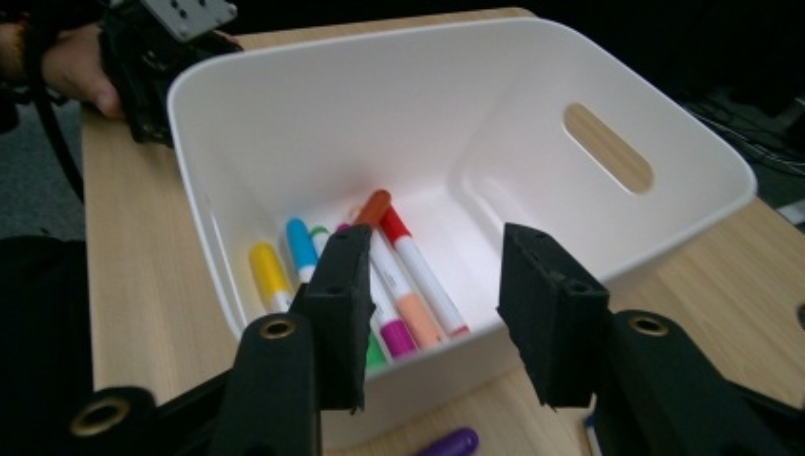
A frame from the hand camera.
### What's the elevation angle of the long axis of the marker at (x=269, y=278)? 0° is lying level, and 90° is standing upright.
3°

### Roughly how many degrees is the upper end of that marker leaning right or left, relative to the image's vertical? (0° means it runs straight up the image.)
20° left

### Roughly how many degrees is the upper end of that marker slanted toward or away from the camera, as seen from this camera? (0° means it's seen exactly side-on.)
28° away

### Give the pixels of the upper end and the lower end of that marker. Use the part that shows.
(x=257, y=244) and (x=282, y=312)

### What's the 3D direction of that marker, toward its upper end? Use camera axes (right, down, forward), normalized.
x=-0.45, y=-0.77, z=0.45

